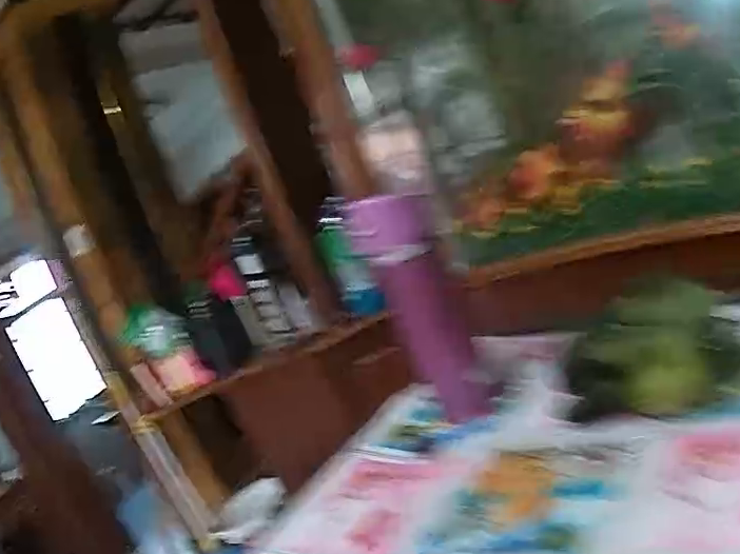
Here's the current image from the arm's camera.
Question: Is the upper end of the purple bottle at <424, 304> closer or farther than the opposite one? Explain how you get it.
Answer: Ends: upper <376, 190>; lower <473, 419>
Axis, lower to upper (right, down, forward): x=-0.41, y=-0.91, z=-0.07
Result: Closer.

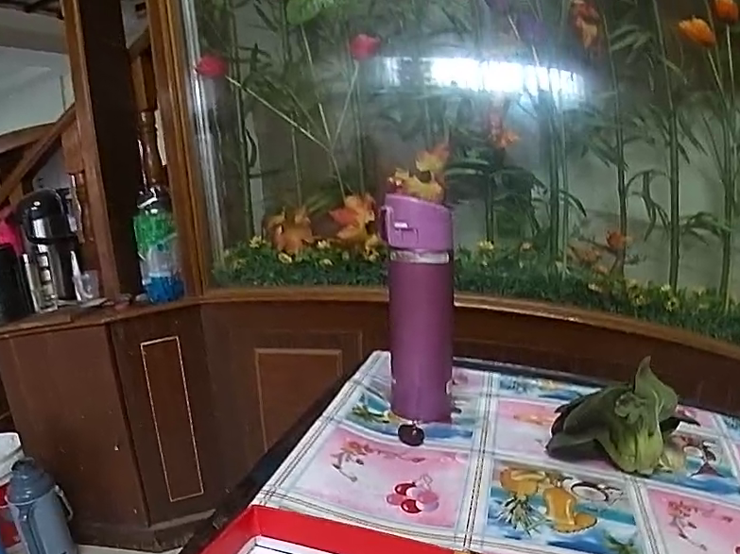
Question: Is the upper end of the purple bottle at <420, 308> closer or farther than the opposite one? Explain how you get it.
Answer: Ends: upper <415, 194>; lower <421, 422>
Axis, lower to upper (right, down, forward): x=-0.04, y=-0.99, z=-0.16
Result: Closer.

